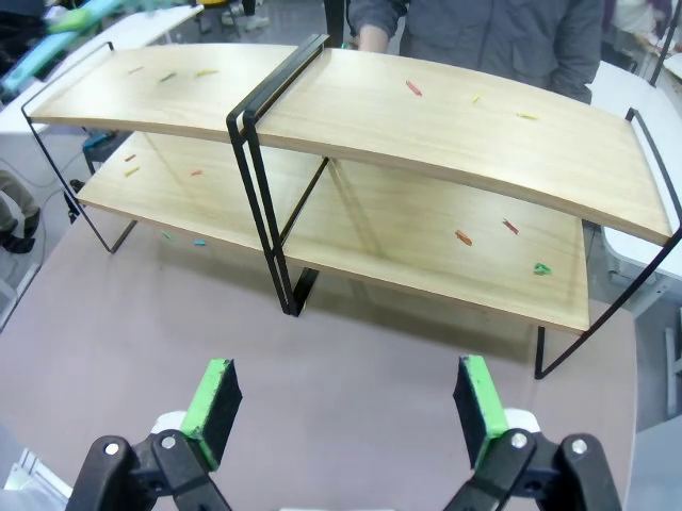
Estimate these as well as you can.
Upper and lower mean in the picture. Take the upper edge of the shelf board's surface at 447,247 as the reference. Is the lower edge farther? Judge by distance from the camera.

no

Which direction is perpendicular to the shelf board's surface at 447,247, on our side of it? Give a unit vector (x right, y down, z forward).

(-0.03, -0.60, -0.80)

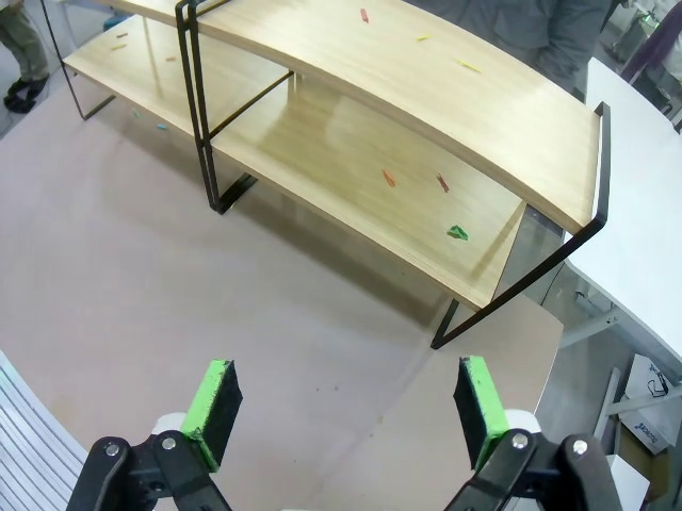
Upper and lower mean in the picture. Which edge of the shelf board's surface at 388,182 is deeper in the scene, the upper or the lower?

upper

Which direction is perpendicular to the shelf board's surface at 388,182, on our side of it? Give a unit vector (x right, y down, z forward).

(0.16, -0.46, -0.87)

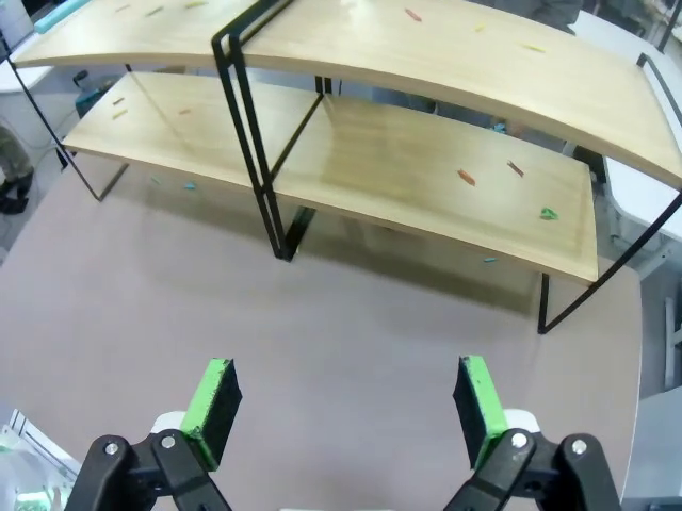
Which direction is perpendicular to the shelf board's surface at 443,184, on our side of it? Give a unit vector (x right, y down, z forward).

(-0.02, -0.51, -0.86)

